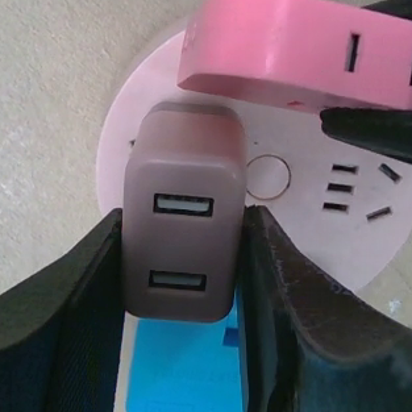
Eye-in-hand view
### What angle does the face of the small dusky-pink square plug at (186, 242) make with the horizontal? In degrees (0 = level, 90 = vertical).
5°.

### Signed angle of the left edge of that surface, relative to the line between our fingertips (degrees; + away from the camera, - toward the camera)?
-4

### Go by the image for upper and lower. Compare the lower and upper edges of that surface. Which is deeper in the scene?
Lower.

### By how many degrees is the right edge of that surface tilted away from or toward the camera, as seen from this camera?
1° away.

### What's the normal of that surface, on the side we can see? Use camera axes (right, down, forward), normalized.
(0.05, 0.33, -0.94)

